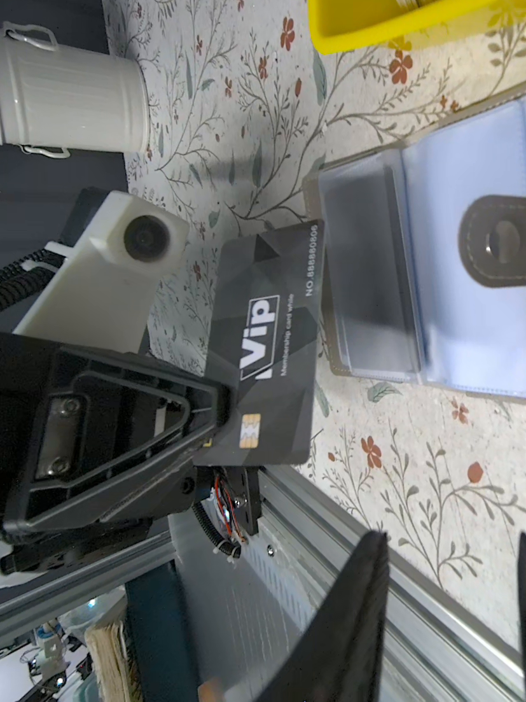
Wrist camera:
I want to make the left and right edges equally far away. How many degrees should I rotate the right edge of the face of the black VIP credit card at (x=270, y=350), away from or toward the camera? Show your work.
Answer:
Normal (right, down, forward): x=-0.71, y=-0.19, z=-0.68
Result: Turn it 45° away from the camera
